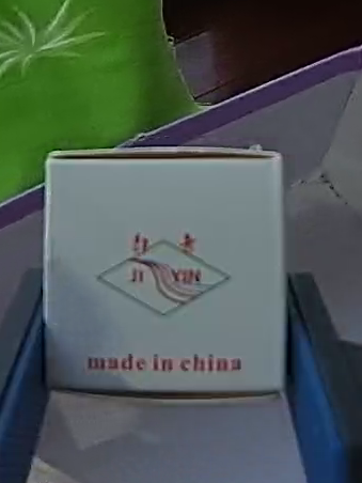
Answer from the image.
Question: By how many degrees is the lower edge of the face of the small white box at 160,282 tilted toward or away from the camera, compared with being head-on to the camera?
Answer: 1° toward

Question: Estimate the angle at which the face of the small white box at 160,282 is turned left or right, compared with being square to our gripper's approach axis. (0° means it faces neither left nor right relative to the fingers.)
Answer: 4° left

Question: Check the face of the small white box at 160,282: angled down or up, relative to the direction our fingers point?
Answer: up

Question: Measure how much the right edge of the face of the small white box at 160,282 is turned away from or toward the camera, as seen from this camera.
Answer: 4° toward

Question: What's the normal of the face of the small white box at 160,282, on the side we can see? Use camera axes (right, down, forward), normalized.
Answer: (-0.03, -0.08, -1.00)

